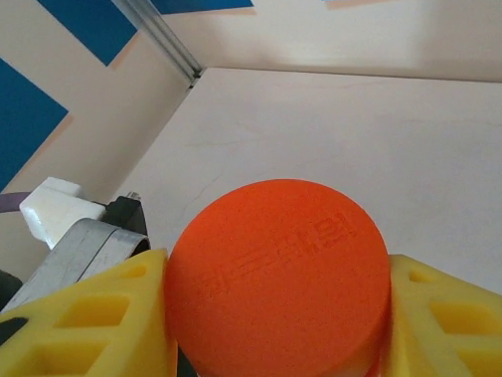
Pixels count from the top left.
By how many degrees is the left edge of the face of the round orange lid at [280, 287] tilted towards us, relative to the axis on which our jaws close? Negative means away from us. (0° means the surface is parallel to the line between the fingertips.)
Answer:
-5
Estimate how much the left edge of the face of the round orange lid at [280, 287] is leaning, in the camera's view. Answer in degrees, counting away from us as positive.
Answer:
4
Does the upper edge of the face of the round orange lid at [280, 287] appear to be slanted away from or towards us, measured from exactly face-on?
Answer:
Away
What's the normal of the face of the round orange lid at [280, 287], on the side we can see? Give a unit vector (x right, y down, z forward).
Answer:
[-0.13, -0.59, -0.80]
